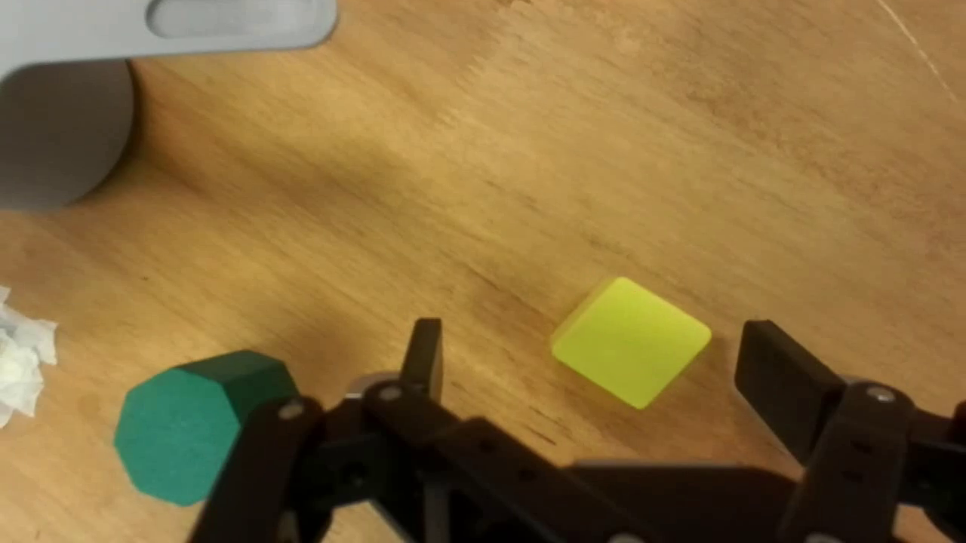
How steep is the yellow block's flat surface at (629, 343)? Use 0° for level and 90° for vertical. 2 degrees
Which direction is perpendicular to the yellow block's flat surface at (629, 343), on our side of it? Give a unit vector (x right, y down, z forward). x=-0.12, y=0.01, z=-0.99
